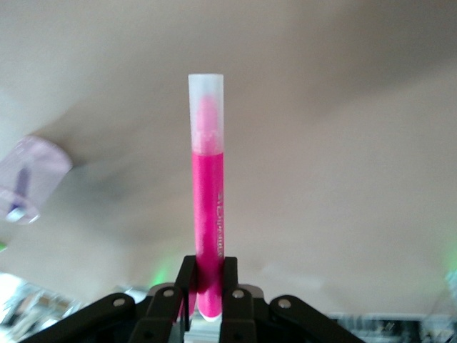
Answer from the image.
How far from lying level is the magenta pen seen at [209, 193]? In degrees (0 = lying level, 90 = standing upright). 28°
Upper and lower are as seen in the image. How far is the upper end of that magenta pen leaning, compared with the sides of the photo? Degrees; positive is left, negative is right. 1
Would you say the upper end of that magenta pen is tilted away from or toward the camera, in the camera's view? toward the camera
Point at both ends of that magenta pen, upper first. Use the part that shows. [207, 74] and [211, 320]
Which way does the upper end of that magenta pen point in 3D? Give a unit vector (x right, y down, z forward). x=0.01, y=-0.94, z=-0.35
